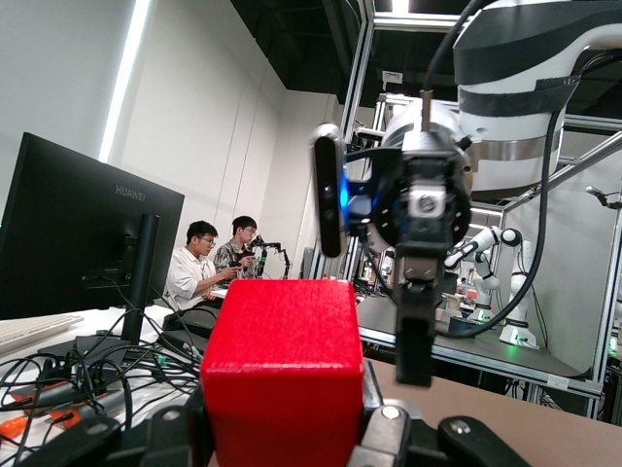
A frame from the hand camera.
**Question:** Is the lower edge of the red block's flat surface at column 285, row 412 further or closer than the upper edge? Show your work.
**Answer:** Normal (right, down, forward): [-0.03, 0.45, -0.89]
Result: Further.

